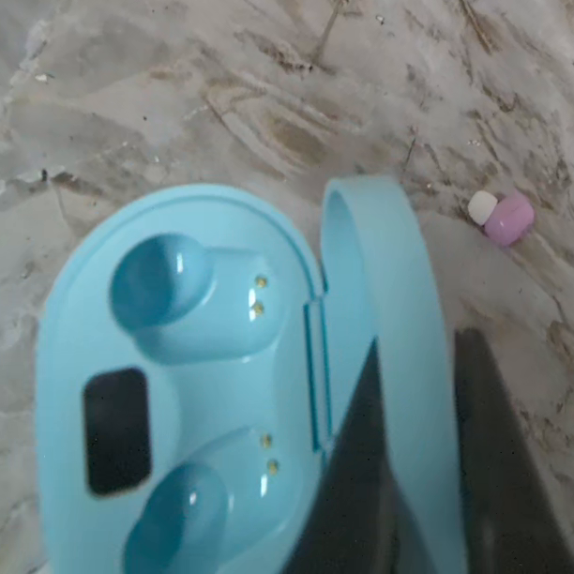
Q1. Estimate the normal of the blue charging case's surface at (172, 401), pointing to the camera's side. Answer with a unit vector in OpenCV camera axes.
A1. (0.25, 0.24, -0.94)

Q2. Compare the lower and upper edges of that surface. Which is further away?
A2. The lower edge.

